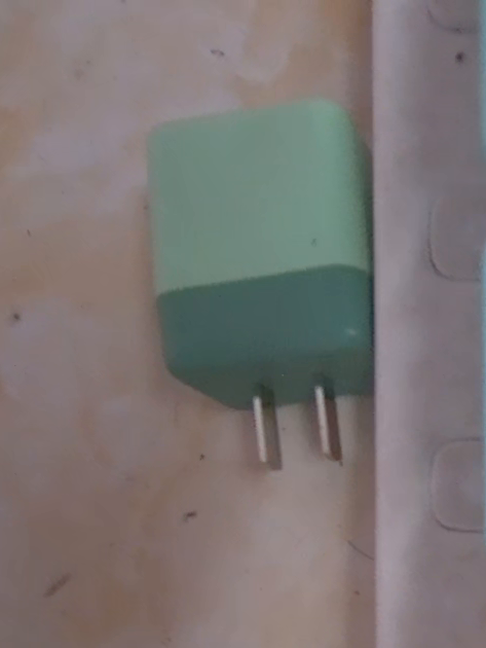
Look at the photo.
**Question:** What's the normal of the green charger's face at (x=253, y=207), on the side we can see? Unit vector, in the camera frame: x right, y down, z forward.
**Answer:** x=-0.46, y=-0.39, z=-0.80

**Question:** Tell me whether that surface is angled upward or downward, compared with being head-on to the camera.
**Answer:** up

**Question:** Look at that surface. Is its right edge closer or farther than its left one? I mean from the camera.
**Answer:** closer

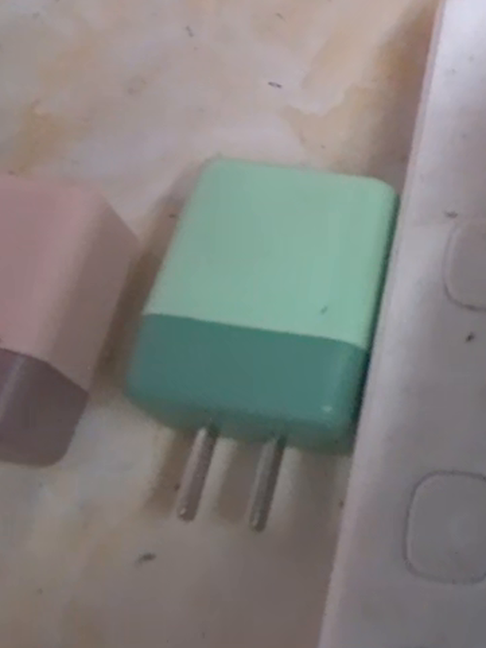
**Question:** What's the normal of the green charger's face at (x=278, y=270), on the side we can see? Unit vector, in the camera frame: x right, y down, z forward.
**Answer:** x=-0.27, y=-0.38, z=-0.88

